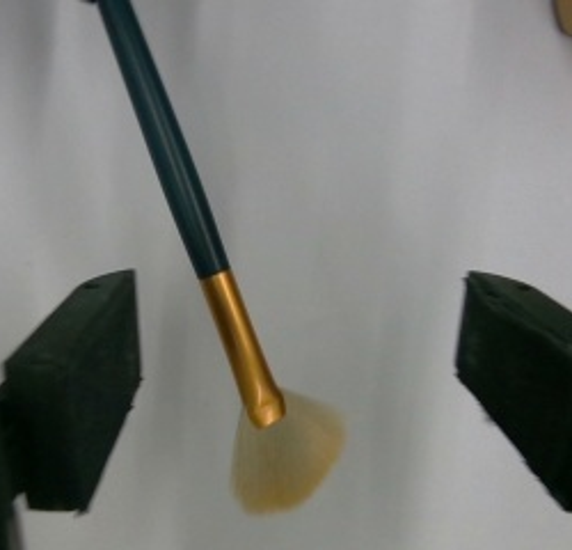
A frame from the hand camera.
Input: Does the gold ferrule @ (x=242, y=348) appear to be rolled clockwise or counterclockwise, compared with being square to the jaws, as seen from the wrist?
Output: counterclockwise
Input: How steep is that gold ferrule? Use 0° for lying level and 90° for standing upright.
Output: 2 degrees
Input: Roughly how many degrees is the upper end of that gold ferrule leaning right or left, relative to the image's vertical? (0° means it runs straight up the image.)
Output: 21 degrees left
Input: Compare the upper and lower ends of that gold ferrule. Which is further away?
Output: lower
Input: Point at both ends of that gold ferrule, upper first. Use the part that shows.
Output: (x=214, y=273) and (x=272, y=425)
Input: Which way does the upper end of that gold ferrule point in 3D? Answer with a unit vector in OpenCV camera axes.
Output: [-0.33, -0.93, -0.16]
